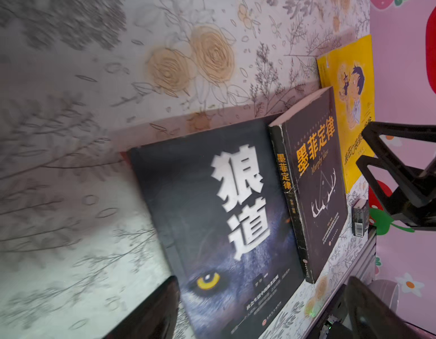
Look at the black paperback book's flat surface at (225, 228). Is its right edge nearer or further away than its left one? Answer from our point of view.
further away
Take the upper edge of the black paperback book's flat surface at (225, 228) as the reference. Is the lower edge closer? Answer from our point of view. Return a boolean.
false
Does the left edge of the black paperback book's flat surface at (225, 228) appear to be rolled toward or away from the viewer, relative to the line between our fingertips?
toward
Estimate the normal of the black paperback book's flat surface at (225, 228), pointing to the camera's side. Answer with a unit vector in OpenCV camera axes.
(0.49, 0.09, -0.87)
